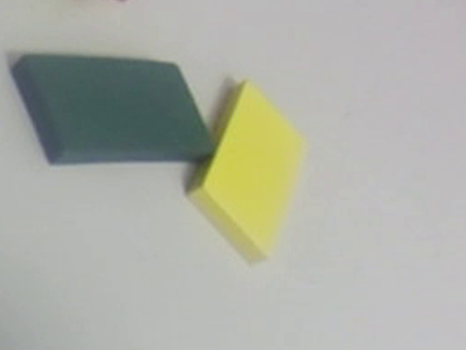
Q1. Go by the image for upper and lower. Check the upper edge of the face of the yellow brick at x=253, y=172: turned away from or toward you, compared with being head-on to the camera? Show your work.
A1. Normal (right, down, forward): x=0.67, y=-0.41, z=-0.62
Result: away

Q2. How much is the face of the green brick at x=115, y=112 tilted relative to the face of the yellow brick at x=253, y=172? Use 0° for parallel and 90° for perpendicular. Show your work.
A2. Normal (right, down, forward): x=0.68, y=-0.39, z=-0.62
Other normal: x=0.67, y=-0.41, z=-0.62
Result: 1 degree

